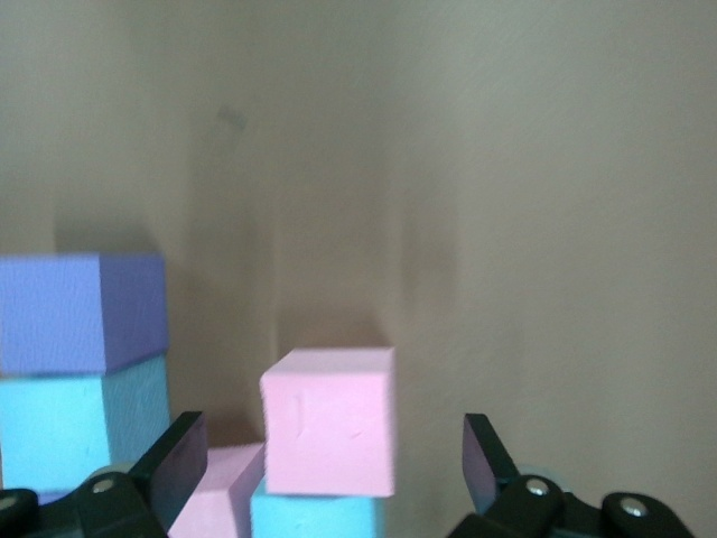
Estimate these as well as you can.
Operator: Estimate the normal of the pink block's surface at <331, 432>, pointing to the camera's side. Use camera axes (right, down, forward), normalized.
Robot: x=-0.10, y=-0.01, z=-1.00
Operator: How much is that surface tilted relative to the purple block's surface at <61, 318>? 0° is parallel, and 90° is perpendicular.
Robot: 4 degrees
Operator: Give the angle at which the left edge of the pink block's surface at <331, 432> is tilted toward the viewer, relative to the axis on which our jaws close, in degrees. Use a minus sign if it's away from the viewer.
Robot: -5
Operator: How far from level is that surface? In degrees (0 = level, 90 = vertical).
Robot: 2 degrees
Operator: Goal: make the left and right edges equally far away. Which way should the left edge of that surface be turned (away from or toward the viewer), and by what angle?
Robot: turn it 10 degrees toward the viewer
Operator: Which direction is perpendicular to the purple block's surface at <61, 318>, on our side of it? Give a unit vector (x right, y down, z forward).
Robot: x=-0.06, y=0.05, z=-1.00
